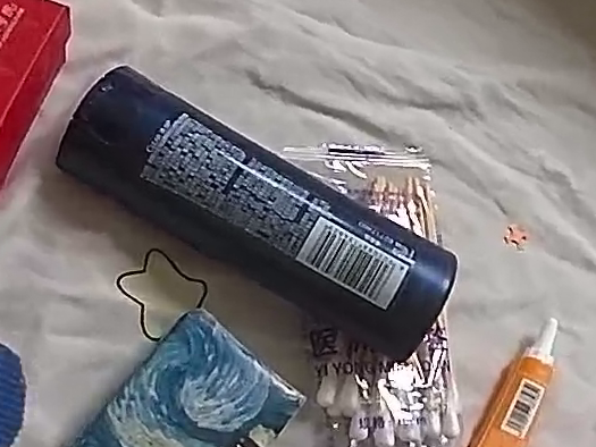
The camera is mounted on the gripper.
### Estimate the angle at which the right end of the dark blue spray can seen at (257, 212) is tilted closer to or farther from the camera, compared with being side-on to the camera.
Closer by 6 deg.

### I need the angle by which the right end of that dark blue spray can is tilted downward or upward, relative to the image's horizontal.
Down by 32 deg.

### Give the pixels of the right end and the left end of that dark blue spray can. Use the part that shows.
(435, 319) and (81, 101)

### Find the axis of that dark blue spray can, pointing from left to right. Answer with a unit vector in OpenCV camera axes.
(0.85, 0.52, -0.04)

